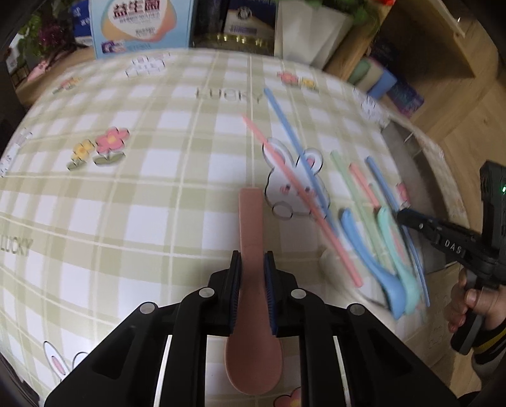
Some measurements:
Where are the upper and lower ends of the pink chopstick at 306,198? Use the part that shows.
243,115 and 361,286
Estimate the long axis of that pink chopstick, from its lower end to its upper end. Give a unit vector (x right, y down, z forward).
(-0.52, -0.81, 0.26)
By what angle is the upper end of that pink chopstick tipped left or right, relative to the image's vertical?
left by 35 degrees
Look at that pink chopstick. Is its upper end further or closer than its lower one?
further
